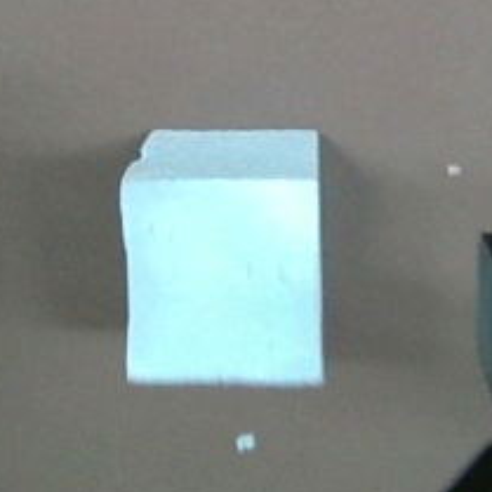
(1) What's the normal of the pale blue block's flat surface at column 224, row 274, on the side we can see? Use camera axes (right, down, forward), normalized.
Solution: x=-0.04, y=0.31, z=-0.95
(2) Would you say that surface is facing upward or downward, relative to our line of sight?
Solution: Downward.
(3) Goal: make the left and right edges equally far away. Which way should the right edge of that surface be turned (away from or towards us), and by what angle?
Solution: Turn it away from us by 4 degrees.
